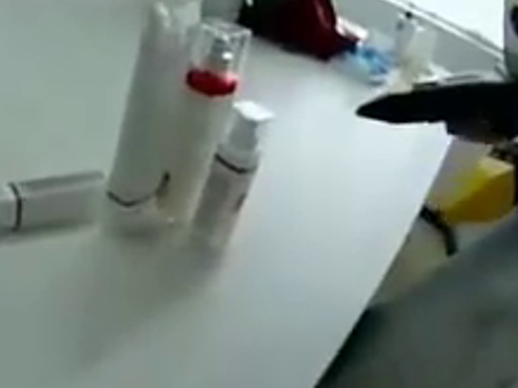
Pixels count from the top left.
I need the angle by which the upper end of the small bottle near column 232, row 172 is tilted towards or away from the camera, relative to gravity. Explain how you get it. Ends: upper column 257, row 103; lower column 206, row 241
Axis, lower to upper (right, down, forward): x=0.35, y=-0.84, z=-0.41
Up: x=0.34, y=-0.81, z=-0.48
Result: Away from the camera by 4°
